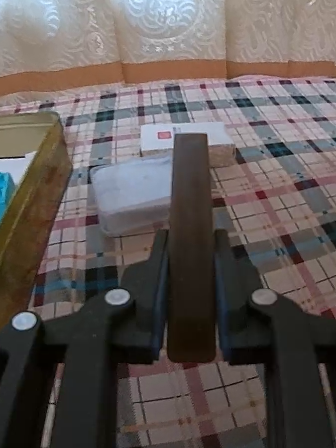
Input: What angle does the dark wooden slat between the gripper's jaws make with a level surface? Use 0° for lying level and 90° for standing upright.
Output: 13 degrees
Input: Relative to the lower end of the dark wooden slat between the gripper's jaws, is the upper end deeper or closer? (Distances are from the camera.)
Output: Deeper
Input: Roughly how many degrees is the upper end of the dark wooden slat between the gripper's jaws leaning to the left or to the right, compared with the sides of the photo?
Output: 0 degrees
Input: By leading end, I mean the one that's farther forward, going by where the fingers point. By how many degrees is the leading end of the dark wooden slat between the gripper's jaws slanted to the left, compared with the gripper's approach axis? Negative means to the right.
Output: 0
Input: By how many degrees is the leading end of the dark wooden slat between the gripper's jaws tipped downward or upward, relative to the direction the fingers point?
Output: 34 degrees up
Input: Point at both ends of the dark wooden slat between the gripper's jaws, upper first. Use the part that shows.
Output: (191, 134) and (191, 362)
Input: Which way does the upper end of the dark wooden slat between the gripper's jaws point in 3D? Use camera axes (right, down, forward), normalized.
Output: [0.05, -0.87, 0.49]
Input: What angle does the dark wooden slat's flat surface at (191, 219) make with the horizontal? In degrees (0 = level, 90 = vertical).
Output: 12 degrees
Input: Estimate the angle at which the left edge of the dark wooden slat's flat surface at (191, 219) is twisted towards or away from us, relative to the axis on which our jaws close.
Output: 1 degree towards
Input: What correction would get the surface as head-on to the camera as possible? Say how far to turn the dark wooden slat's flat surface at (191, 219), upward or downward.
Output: Turn it 31 degrees down
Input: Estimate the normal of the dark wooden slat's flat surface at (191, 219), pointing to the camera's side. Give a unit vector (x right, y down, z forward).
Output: [-0.02, -0.51, -0.86]
